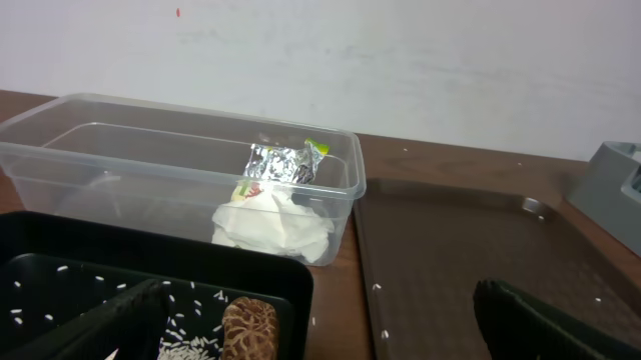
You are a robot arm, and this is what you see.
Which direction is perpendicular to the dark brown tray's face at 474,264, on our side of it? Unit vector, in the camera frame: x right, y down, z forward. x=0.15, y=-0.84, z=-0.52
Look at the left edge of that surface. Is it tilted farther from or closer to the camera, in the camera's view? Closer.
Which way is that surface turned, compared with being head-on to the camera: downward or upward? Up.
